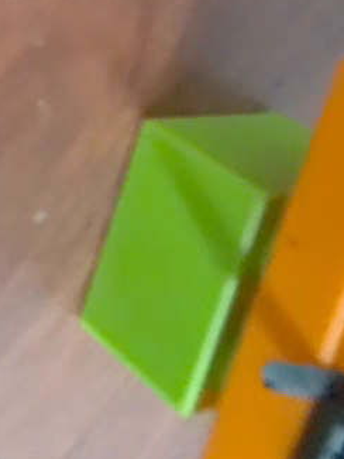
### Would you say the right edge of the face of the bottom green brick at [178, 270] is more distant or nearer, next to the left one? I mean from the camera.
nearer

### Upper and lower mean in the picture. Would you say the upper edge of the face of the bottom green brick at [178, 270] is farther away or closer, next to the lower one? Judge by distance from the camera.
closer

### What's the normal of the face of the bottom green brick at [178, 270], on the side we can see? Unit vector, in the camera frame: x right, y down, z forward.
[-0.54, 0.18, -0.82]

